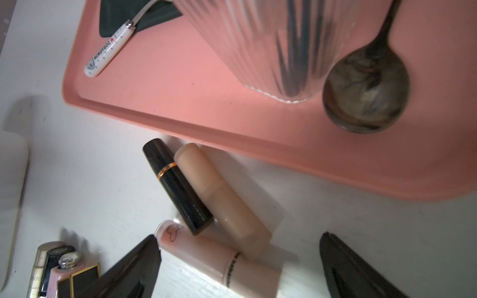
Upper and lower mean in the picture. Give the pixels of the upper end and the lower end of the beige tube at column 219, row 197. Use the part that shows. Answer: column 181, row 147 and column 261, row 252
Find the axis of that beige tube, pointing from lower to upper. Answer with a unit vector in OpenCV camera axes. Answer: (-0.66, -0.66, 0.35)
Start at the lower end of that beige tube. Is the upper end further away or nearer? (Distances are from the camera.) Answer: further away
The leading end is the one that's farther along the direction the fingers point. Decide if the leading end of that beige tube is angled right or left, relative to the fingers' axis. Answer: left
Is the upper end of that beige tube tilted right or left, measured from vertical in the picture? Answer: left
